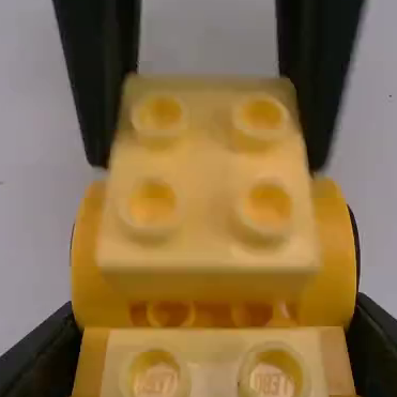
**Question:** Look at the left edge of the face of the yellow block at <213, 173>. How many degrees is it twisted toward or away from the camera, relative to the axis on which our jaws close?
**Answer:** Toward by 1 deg

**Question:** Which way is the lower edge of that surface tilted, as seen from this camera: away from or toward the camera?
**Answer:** Toward

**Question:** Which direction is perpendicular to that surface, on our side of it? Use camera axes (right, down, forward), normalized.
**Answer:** x=-0.02, y=-0.46, z=-0.89

